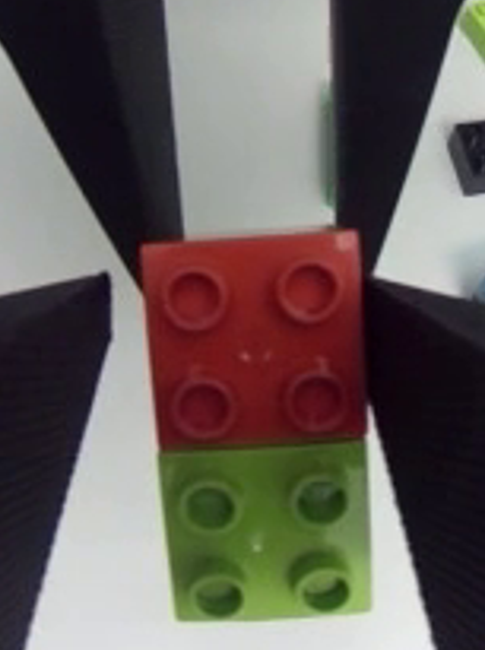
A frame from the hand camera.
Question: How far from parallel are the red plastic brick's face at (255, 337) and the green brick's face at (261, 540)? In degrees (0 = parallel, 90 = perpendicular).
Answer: 3°.

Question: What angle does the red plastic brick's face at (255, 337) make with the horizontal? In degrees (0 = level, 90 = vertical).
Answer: 26°.

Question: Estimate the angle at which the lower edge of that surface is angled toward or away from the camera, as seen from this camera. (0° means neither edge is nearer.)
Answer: 7° away.

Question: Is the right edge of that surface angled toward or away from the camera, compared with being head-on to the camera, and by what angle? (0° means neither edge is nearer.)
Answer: 0°.

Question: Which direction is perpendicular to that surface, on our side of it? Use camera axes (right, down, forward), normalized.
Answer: x=-0.02, y=0.10, z=-0.99

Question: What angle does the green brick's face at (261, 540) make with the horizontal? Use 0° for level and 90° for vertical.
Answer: 24°.

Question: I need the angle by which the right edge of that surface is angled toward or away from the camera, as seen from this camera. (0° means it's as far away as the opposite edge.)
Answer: 2° away.

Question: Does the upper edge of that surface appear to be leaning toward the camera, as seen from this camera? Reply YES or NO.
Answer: YES

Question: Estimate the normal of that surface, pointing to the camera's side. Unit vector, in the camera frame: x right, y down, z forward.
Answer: x=0.01, y=0.07, z=-1.00

